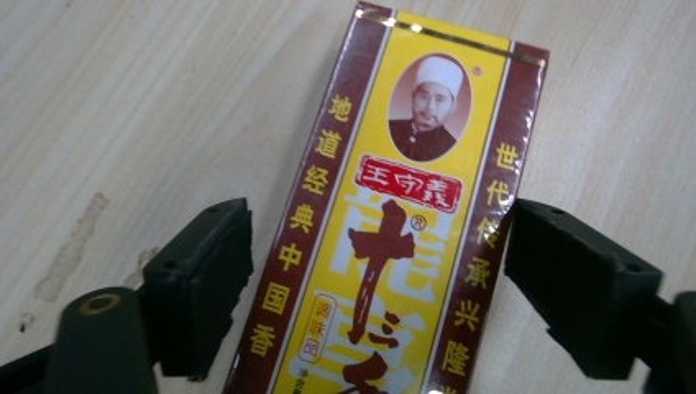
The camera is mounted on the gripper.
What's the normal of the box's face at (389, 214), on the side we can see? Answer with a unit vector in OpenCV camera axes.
(-0.04, -0.16, -0.99)
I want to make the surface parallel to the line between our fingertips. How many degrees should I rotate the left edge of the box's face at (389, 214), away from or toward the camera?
Turn it 2° toward the camera
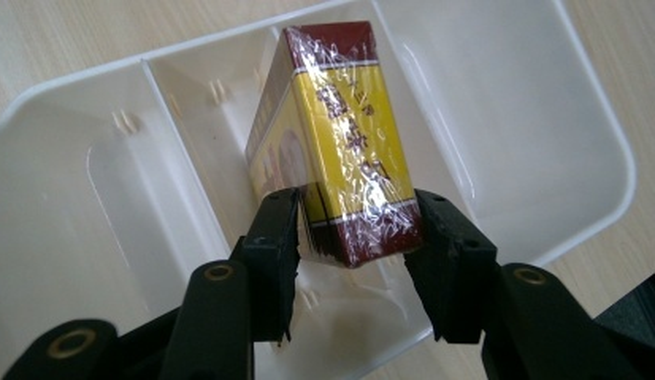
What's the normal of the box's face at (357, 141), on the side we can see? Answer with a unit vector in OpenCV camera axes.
(0.25, -0.10, -0.96)
